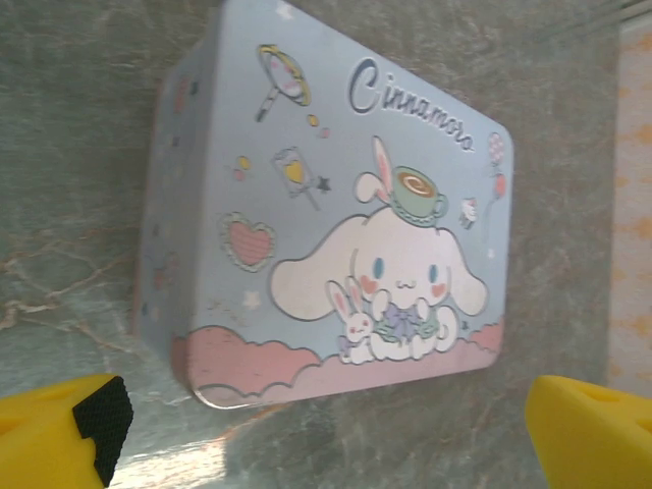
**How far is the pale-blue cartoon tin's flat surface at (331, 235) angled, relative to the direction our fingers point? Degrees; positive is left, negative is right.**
-42

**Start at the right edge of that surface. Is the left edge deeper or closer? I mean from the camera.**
closer

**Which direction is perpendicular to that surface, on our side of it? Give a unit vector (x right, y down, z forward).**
(0.63, 0.01, -0.78)

